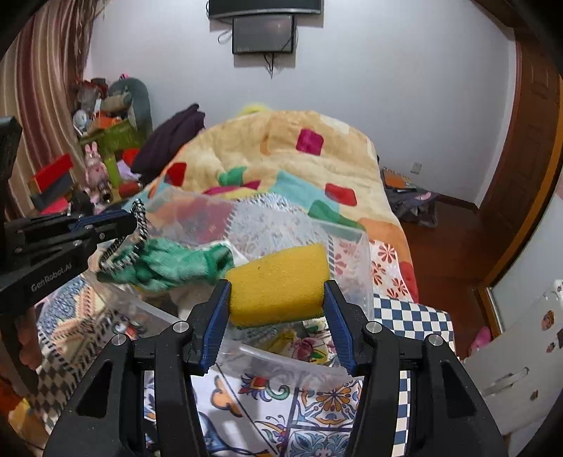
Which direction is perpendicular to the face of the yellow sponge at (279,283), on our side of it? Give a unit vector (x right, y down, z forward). x=-0.13, y=-0.59, z=-0.80
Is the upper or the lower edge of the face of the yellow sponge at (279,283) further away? The upper edge
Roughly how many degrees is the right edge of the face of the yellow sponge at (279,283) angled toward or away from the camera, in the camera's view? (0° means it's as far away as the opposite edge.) Toward the camera by 9 degrees
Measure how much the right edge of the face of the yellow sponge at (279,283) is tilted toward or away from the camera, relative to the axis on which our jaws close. Toward the camera by 9 degrees
